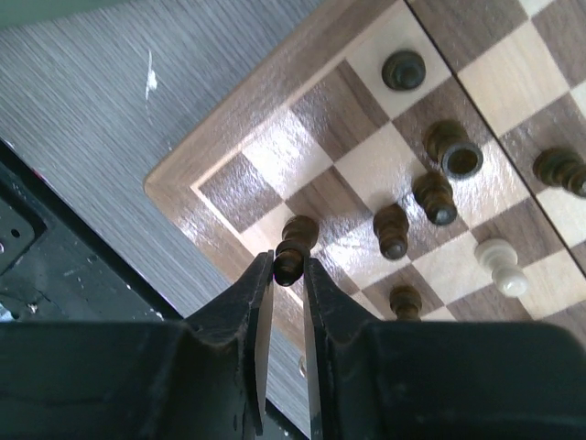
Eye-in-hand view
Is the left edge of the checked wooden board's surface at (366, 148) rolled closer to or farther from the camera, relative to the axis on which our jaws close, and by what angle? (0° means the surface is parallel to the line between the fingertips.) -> 10° farther
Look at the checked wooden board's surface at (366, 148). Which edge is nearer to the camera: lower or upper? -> Upper
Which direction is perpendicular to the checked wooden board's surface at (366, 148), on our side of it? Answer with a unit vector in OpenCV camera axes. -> [-0.17, 0.42, -0.89]
